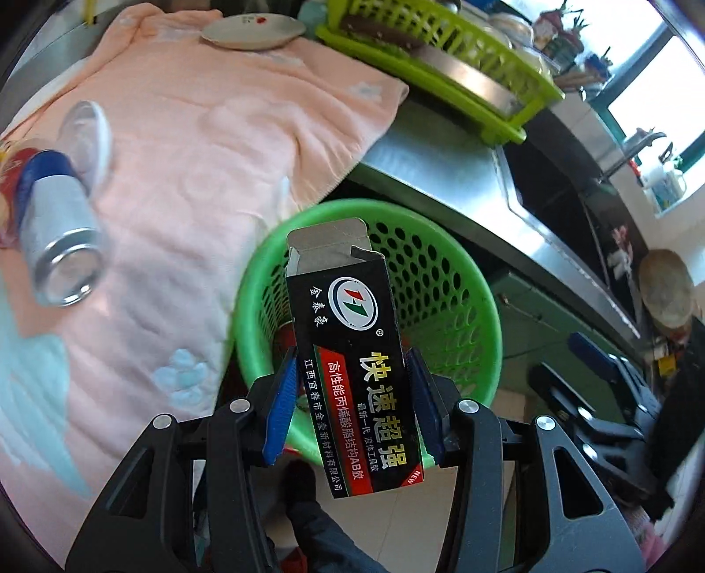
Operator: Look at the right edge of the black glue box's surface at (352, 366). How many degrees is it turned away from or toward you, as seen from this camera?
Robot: toward me by 5 deg
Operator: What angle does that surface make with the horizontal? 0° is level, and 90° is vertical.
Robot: 27 deg
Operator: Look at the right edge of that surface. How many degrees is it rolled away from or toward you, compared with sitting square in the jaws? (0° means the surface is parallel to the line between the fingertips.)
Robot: toward me by 6 deg
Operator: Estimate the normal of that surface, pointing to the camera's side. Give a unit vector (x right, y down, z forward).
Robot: (-0.09, -0.24, -0.97)
